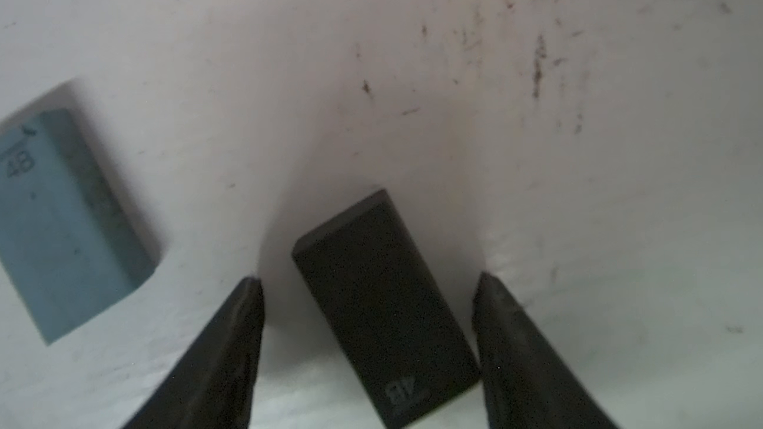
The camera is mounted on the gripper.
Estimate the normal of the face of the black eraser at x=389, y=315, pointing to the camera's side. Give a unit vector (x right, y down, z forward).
(0.03, 0.32, -0.95)
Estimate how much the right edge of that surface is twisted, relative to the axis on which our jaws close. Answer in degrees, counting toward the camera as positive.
0
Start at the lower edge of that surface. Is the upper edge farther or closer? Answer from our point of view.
closer
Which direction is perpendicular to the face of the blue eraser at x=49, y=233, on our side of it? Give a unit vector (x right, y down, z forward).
(0.04, 0.36, -0.93)
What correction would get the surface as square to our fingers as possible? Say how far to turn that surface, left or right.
0 degrees
